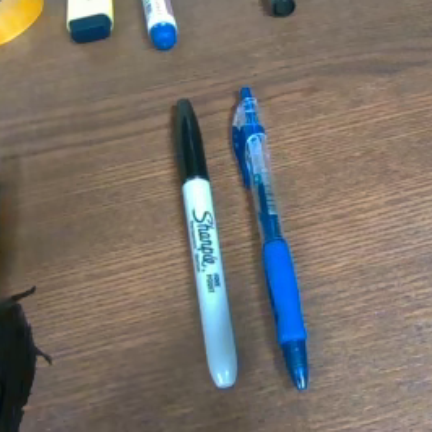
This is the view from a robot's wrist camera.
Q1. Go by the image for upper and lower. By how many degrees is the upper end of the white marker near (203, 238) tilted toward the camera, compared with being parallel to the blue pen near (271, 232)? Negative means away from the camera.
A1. 1

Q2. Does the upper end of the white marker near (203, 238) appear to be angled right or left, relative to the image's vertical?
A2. Left

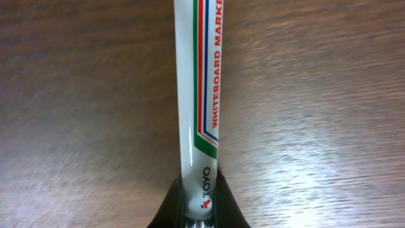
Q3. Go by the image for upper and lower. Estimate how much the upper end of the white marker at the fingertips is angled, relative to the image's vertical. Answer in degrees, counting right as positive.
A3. 0

